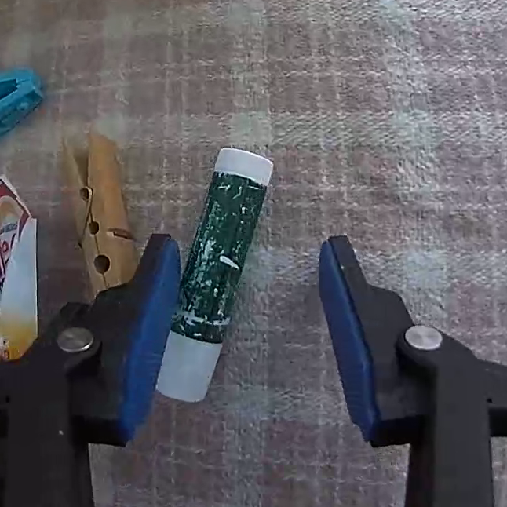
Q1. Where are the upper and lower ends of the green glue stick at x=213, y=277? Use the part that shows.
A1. x=246, y=151 and x=179, y=400

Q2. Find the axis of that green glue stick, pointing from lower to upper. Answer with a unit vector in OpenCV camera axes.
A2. [0.25, -0.97, -0.01]

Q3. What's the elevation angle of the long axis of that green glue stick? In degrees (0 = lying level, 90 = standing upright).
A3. 0°

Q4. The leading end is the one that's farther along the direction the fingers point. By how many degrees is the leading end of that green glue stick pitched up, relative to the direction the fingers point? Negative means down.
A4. 60

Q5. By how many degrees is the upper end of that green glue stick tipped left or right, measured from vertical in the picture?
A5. 15° right

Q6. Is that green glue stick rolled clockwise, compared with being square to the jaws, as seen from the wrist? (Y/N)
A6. Y

